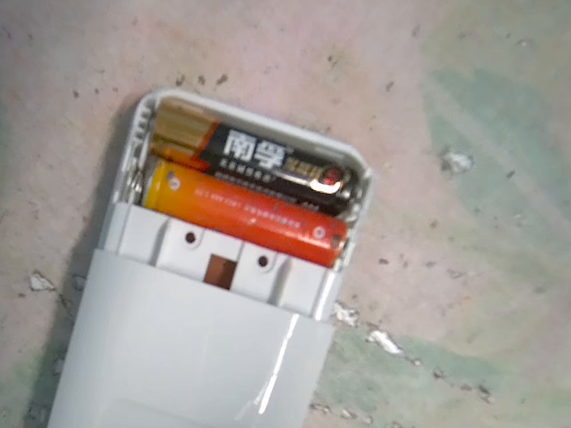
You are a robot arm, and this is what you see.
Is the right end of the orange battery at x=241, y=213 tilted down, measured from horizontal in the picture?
yes
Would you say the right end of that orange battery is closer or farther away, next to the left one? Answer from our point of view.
farther away
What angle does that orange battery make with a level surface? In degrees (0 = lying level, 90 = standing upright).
0°
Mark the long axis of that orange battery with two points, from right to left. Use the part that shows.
x=342, y=249 and x=146, y=179
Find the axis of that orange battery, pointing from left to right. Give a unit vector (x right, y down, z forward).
x=0.91, y=0.34, z=0.24
